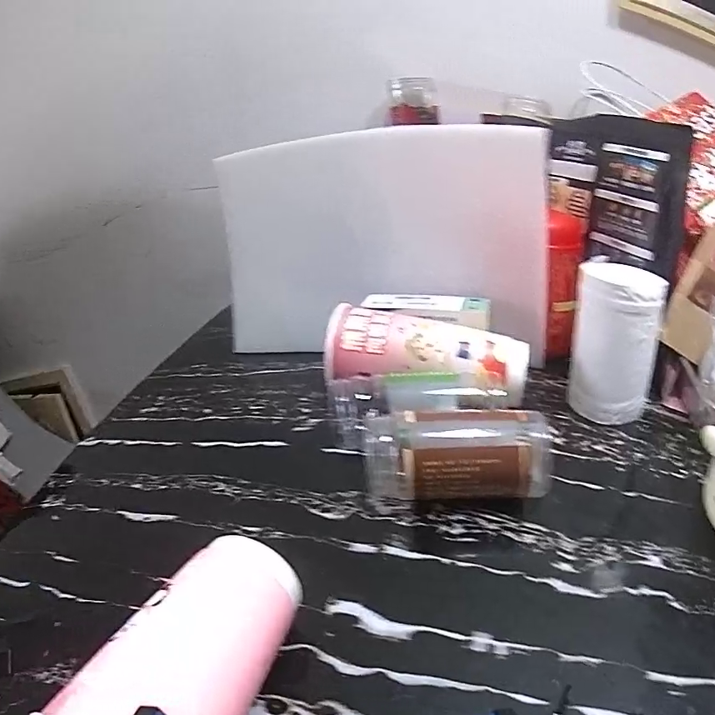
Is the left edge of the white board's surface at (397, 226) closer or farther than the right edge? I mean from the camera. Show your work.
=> Normal (right, down, forward): x=-0.38, y=0.34, z=-0.86
Result: Farther.
